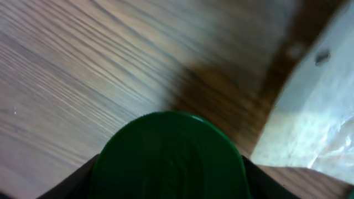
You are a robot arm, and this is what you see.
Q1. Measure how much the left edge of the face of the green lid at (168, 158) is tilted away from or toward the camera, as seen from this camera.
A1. Away by 2°

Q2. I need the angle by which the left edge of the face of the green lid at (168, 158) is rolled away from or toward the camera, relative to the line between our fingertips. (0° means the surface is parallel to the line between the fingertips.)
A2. 0°

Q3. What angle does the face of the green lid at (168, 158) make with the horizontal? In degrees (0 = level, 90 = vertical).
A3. 44°

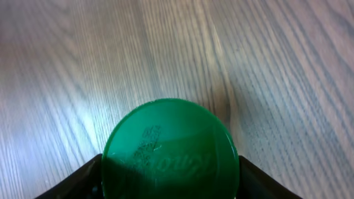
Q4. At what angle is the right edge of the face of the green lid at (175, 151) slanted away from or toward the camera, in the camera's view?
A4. Toward by 2°

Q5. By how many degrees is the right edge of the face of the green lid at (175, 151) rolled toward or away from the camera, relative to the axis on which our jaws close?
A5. Toward by 2°

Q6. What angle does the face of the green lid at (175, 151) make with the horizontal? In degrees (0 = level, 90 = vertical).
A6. 12°

